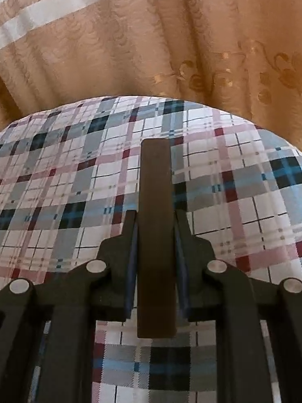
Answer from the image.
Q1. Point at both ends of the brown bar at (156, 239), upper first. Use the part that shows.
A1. (156, 138) and (154, 338)

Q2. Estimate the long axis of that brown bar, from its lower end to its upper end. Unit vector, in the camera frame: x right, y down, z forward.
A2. [0.02, -0.94, 0.35]

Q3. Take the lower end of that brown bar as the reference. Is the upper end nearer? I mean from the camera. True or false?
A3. False.

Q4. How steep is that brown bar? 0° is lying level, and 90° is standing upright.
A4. 14°.

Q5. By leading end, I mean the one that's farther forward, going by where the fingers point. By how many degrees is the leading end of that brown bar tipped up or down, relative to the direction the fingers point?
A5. 44° up.

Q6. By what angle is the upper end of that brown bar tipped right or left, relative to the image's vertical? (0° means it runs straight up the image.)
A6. 1° right.

